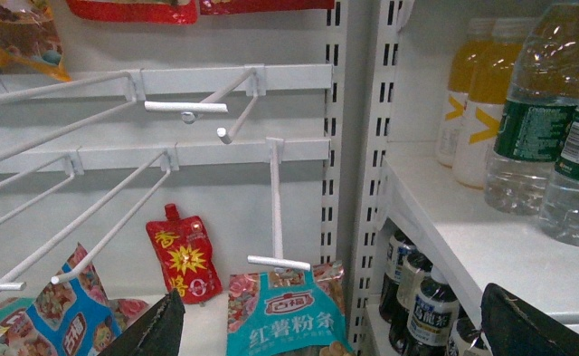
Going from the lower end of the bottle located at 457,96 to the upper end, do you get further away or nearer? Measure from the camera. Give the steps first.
Ends: upper 477,17; lower 439,164
Axis, lower to upper (right, down, forward): (0.02, -0.91, -0.42)
Result: nearer
